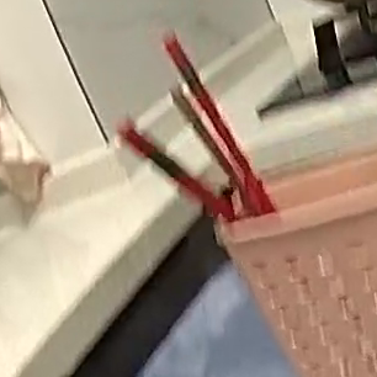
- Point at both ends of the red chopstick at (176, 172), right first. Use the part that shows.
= (234, 219) and (119, 125)
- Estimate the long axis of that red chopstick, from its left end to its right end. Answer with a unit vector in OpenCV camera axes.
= (0.71, 0.56, 0.43)
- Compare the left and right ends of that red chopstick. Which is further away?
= right
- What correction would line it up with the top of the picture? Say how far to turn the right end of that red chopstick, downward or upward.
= turn it 39 degrees up
